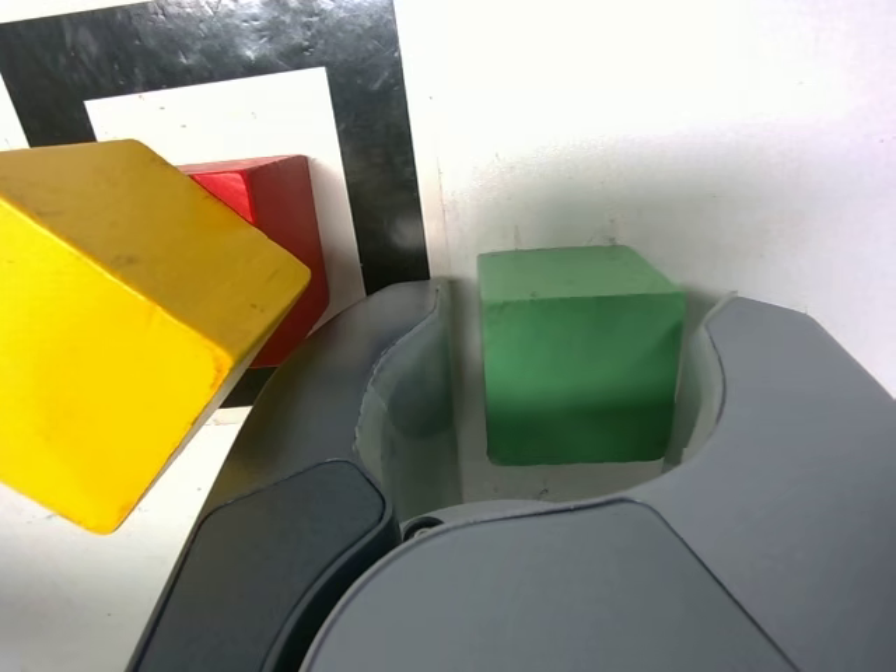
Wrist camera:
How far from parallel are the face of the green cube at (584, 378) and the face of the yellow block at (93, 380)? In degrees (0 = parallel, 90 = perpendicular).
2 degrees.
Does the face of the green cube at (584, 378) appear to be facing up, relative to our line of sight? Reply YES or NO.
NO
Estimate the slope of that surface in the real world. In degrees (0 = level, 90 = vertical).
5 degrees.
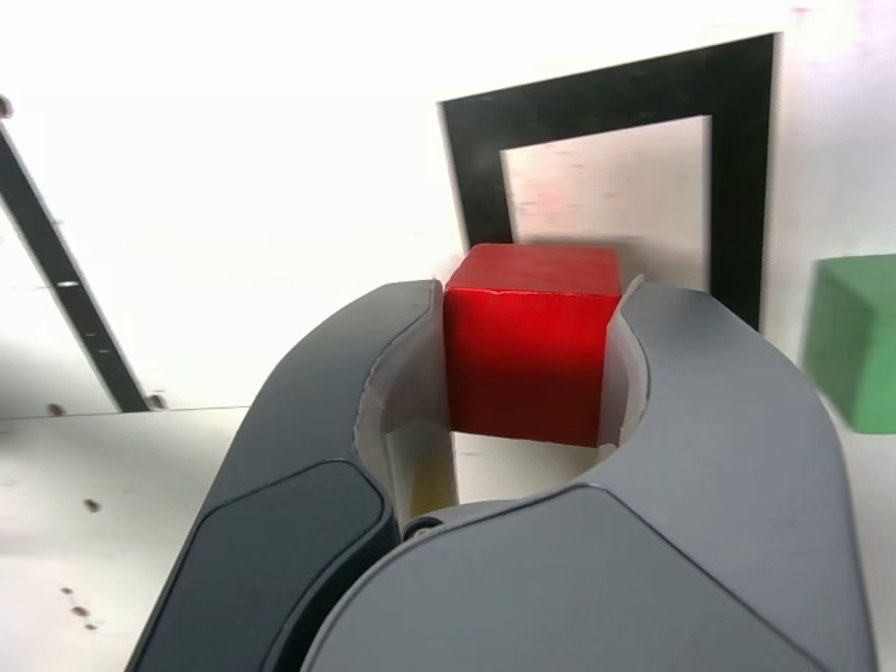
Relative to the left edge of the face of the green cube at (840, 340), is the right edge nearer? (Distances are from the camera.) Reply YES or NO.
YES
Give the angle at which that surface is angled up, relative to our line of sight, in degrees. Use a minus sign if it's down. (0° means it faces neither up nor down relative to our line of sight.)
-6
